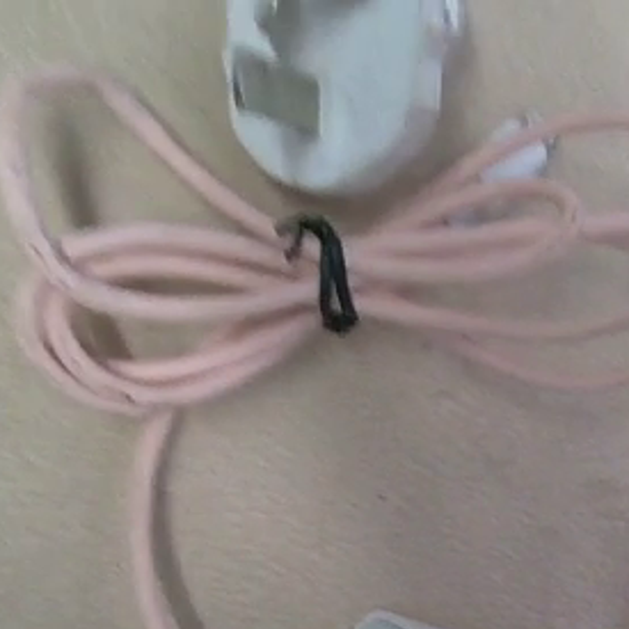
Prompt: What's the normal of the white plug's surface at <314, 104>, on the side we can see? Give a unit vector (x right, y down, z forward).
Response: [-0.59, 0.06, -0.81]

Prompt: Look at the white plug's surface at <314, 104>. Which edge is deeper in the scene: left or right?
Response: Left.

